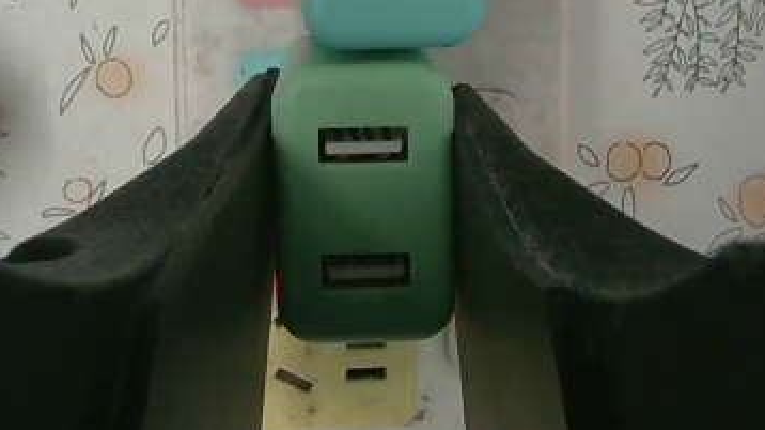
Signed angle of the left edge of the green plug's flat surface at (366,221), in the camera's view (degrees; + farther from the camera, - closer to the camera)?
-1
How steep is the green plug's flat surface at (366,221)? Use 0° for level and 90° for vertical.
5 degrees
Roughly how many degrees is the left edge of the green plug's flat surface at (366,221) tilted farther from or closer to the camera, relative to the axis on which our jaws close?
2 degrees closer to the camera
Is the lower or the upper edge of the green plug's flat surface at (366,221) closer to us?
the upper edge
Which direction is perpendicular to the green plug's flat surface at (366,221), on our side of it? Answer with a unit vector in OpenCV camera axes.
x=0.04, y=0.30, z=-0.95
